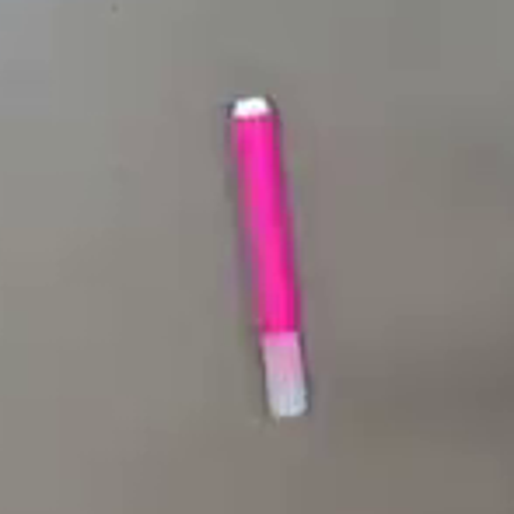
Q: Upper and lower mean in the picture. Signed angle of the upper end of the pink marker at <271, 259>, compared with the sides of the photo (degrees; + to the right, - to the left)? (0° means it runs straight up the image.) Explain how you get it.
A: Ends: upper <253, 98>; lower <289, 418>
Result: -7
